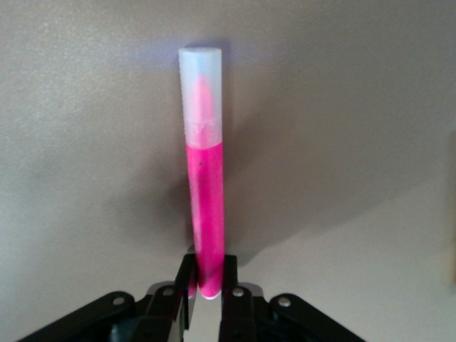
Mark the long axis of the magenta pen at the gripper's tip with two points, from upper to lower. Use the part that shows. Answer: x=198, y=47 and x=212, y=298
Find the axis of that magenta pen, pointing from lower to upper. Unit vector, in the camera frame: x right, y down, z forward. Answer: x=-0.01, y=-0.89, z=-0.46
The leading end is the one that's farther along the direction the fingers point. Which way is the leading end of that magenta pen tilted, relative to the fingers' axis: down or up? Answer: Down
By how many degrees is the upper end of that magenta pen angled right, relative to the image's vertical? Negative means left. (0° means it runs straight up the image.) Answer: -3
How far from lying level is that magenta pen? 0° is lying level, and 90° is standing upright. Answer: 3 deg
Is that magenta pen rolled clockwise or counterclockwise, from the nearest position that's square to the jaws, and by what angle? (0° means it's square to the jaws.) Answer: 0 deg
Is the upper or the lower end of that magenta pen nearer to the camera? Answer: The upper end
